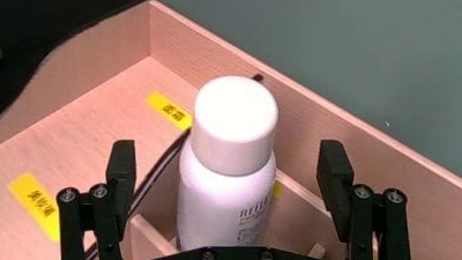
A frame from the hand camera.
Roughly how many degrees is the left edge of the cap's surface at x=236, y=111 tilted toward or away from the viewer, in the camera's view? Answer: toward by 1°
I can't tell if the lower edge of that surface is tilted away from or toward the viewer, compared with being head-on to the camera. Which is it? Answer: toward
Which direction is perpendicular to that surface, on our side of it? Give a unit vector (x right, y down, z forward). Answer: x=0.01, y=-0.55, z=-0.84
